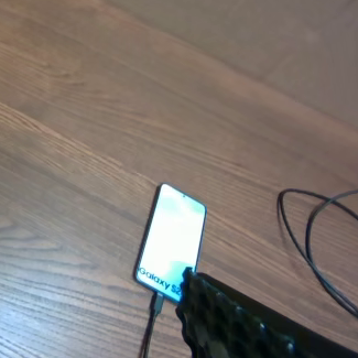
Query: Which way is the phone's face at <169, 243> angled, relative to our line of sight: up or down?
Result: Up.
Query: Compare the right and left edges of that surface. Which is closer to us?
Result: Left.
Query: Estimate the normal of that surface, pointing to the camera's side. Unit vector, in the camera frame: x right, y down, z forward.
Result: x=0.55, y=-0.46, z=-0.69
